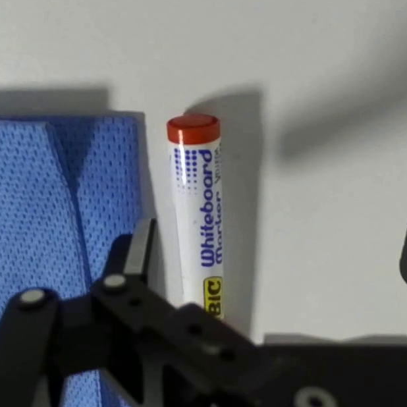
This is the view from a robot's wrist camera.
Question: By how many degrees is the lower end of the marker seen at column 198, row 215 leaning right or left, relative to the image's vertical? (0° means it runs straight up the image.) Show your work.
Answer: Ends: lower column 204, row 319; upper column 192, row 113
Result: 3 degrees right

